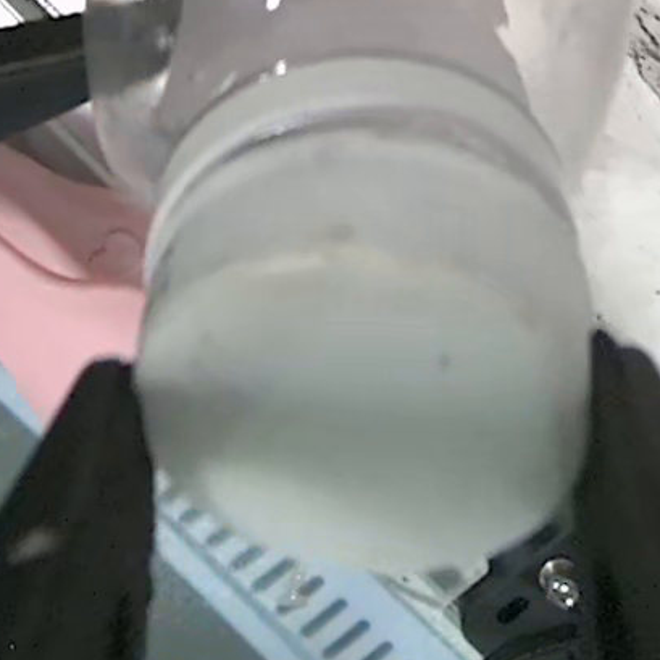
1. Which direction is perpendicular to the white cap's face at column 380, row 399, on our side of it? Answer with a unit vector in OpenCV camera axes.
x=-0.07, y=0.64, z=-0.77
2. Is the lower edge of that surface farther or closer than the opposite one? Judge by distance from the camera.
farther
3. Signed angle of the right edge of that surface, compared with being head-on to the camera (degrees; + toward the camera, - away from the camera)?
2
